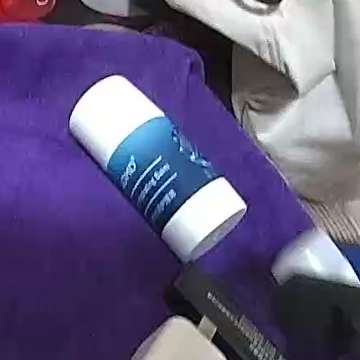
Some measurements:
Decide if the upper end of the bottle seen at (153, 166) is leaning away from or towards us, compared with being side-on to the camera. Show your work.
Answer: Ends: upper (84, 94); lower (217, 243)
Axis, lower to upper (right, down, forward): (-0.65, -0.72, 0.25)
Result: Away
